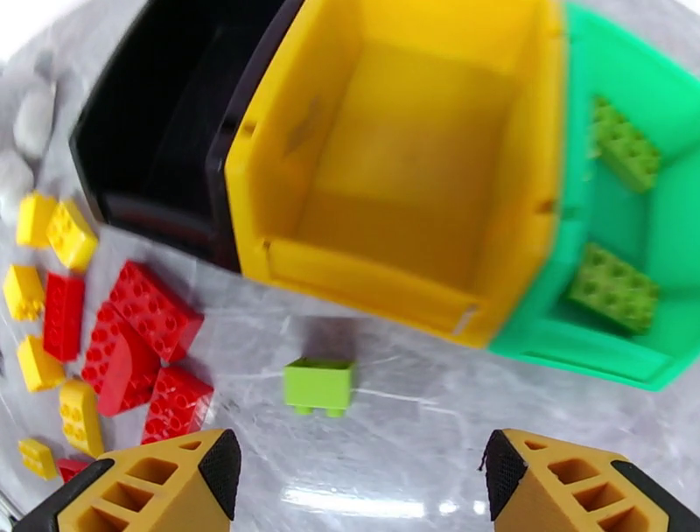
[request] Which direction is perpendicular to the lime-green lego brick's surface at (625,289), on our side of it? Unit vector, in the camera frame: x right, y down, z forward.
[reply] x=-0.12, y=-0.06, z=-0.99
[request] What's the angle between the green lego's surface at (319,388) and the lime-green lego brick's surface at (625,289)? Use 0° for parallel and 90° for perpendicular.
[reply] 2 deg.
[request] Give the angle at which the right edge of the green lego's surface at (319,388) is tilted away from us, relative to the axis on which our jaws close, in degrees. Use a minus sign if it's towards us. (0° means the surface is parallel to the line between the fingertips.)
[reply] -6
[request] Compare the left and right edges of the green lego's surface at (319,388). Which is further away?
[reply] Left.
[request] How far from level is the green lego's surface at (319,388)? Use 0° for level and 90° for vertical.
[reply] 1 deg.
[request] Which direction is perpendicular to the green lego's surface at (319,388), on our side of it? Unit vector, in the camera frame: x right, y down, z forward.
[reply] x=-0.14, y=-0.09, z=-0.99
